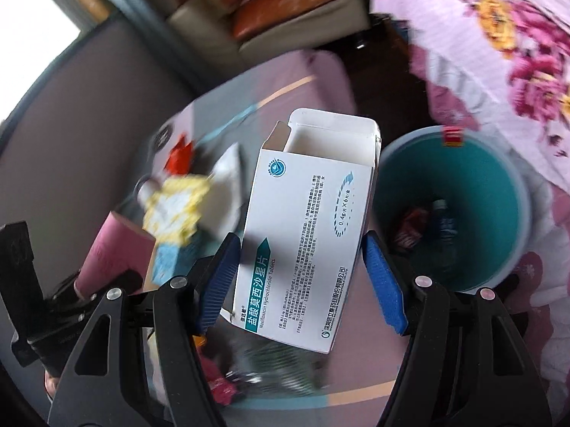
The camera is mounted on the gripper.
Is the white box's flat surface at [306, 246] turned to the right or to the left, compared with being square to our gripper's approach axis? to the left
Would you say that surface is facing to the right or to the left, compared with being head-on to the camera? to the left
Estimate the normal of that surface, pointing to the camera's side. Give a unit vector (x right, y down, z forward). x=-0.23, y=0.02, z=-0.97
